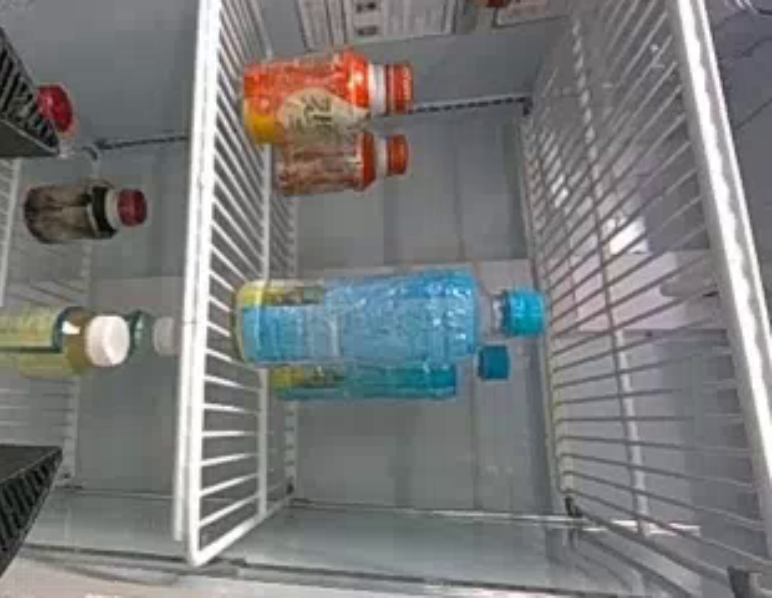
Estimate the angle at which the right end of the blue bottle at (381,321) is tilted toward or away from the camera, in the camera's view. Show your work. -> Ends: right (544,312); left (235,330)
Axis, left to right (right, down, forward): x=1.00, y=-0.07, z=0.06
Result: Away by 3 degrees.
